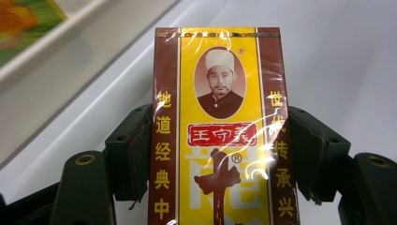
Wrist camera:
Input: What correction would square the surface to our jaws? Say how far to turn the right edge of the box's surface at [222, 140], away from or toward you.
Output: turn it 1° toward me
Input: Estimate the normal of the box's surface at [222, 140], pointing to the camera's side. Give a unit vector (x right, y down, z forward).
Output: x=0.01, y=-0.23, z=-0.97
